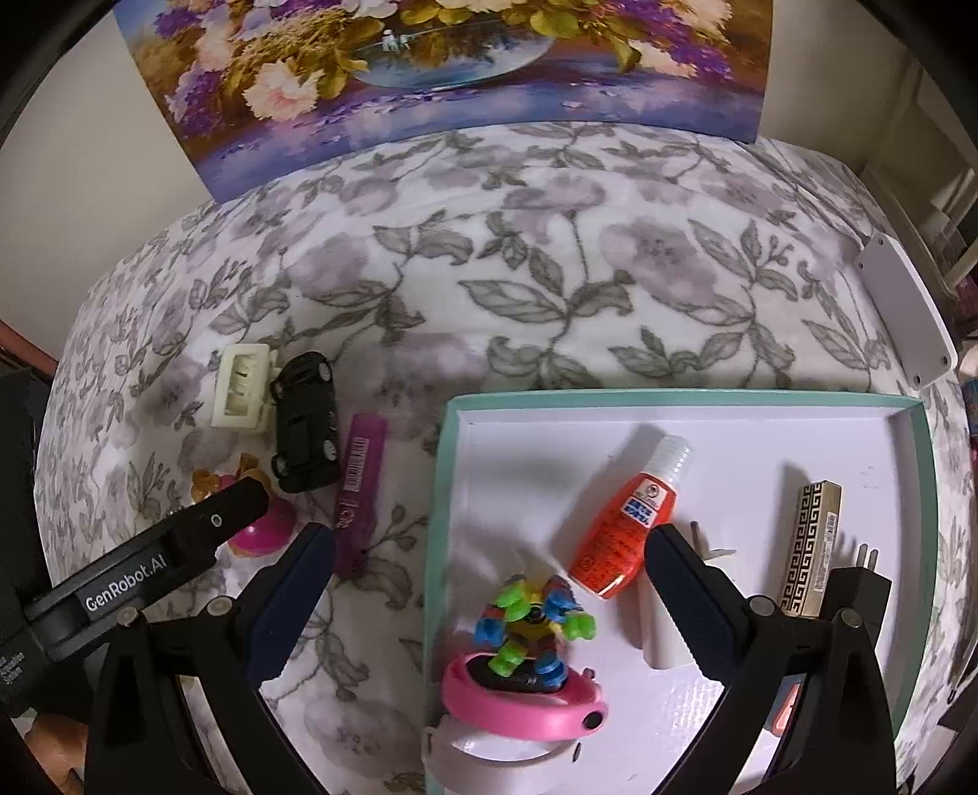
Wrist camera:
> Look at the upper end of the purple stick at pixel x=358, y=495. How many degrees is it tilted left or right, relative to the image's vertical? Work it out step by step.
Ends: upper x=372, y=413; lower x=348, y=578
Result: Right by 8 deg.
